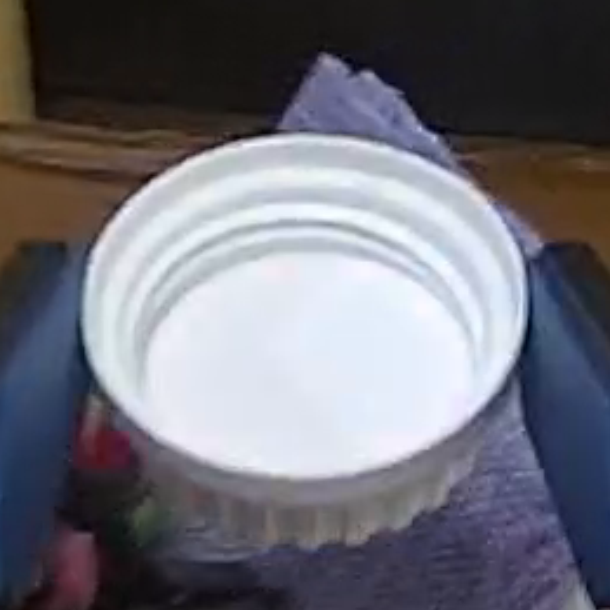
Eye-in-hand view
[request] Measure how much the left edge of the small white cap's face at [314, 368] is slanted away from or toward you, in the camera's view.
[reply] Toward me by 1 degree.
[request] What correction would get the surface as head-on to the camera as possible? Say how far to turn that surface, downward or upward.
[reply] Turn it downward by 36 degrees.
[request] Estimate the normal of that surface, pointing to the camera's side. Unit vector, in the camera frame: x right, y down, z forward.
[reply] (0.01, -0.62, -0.79)
